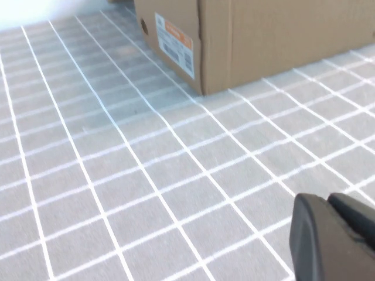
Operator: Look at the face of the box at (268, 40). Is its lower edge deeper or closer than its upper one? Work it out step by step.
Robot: Normal (right, down, forward): (0.44, 0.56, -0.70)
Result: Deeper.
